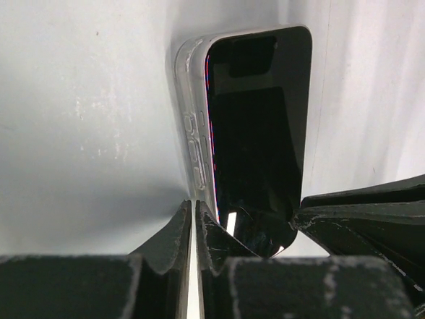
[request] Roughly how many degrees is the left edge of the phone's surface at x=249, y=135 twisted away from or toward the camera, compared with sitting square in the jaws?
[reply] Toward by 36 degrees
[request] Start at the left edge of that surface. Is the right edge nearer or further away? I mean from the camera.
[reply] Further away
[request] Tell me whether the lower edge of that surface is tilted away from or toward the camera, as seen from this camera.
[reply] Away
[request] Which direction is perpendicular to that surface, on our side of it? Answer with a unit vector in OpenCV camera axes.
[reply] (0.64, 0.22, -0.73)
